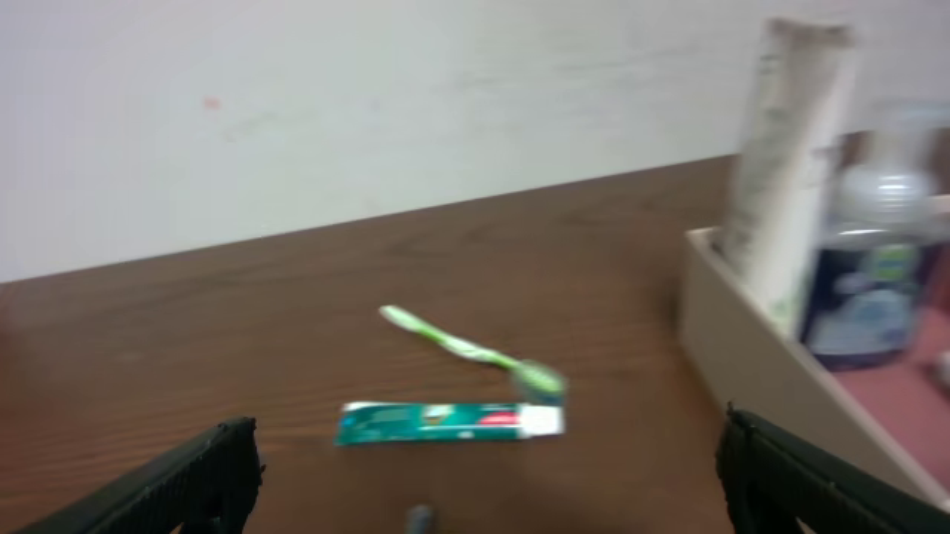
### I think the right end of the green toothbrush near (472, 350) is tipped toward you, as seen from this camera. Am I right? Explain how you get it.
Ends: right (566, 392); left (380, 309)
Axis, left to right (right, down, forward): [0.71, 0.20, -0.67]
Result: yes

